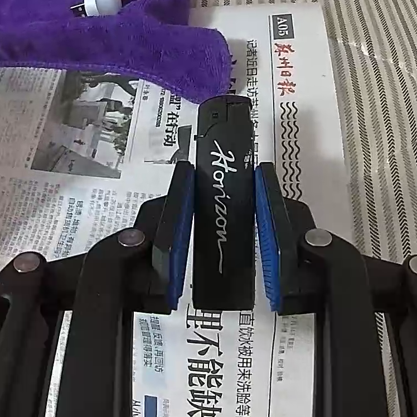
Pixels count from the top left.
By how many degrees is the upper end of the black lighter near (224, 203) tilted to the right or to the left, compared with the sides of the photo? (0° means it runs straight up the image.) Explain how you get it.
Ends: upper (224, 95); lower (225, 311)
Result: 0 degrees
